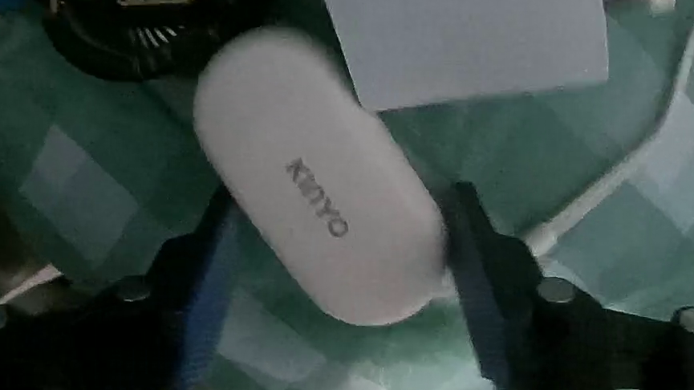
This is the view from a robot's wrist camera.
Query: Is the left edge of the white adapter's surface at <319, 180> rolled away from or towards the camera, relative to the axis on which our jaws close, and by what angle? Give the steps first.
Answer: Normal (right, down, forward): (-0.06, 0.31, -0.95)
Line between the fingertips: (1.00, 0.00, 0.00)
Result: away by 4 degrees
